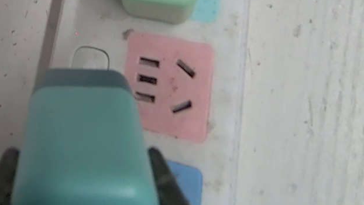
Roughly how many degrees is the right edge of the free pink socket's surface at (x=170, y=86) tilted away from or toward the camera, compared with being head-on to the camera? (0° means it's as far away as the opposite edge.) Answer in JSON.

{"direction": "toward", "degrees": 3}

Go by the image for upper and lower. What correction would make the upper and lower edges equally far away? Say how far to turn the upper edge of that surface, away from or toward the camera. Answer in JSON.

{"turn": "none", "degrees": 0}

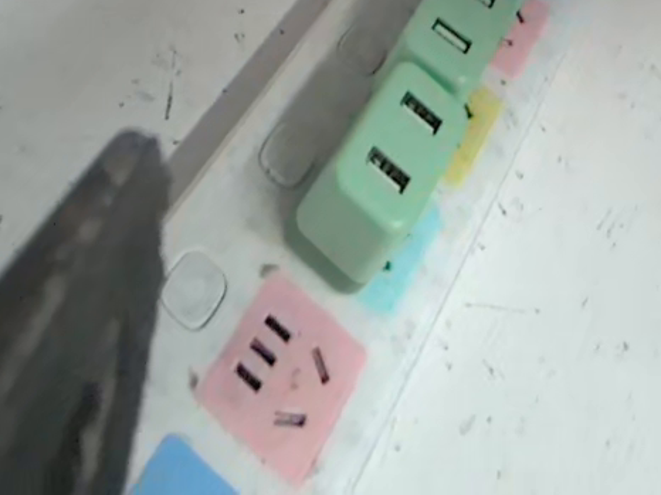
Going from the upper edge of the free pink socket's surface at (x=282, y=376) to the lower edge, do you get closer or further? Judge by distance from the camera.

closer

